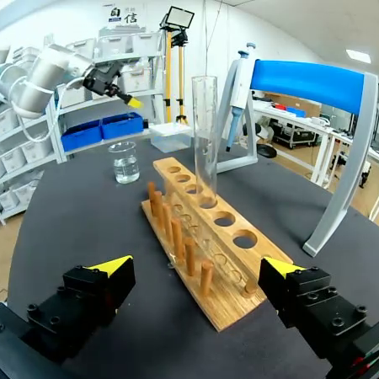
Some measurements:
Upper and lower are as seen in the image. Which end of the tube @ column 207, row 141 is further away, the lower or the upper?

lower

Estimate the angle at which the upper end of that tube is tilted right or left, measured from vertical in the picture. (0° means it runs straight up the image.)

left by 1°

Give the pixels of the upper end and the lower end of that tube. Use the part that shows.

column 205, row 76 and column 207, row 208

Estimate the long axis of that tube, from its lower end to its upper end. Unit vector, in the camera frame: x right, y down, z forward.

x=-0.07, y=-0.82, z=-0.57

